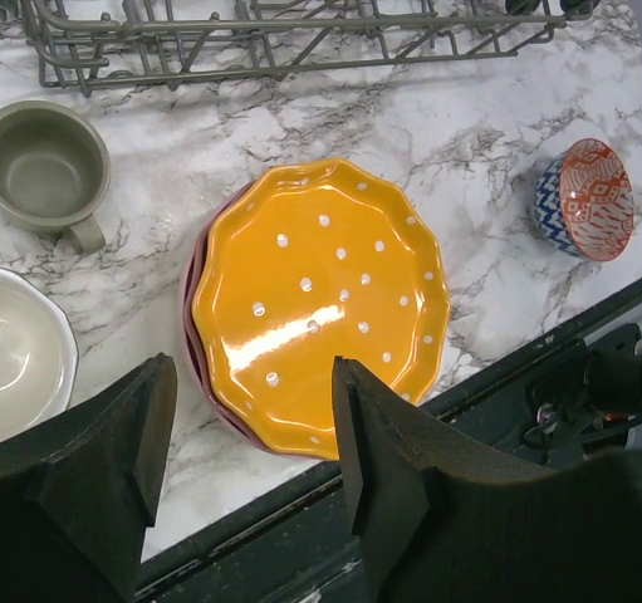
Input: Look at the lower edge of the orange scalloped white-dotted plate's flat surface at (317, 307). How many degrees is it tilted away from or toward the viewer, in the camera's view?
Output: Toward the viewer by 1°.
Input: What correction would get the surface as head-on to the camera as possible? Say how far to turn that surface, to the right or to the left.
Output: Turn it to the left by 32°.
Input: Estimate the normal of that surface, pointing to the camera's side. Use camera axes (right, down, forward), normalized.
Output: (0.54, -0.02, -0.84)
